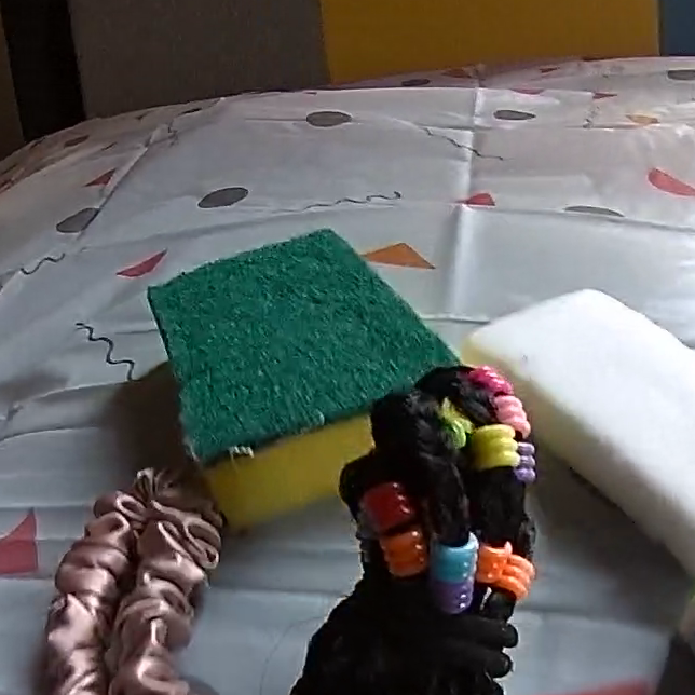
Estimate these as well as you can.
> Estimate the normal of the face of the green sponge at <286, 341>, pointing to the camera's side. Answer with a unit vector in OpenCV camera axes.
x=-0.12, y=-0.80, z=-0.58
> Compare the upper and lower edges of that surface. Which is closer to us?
lower
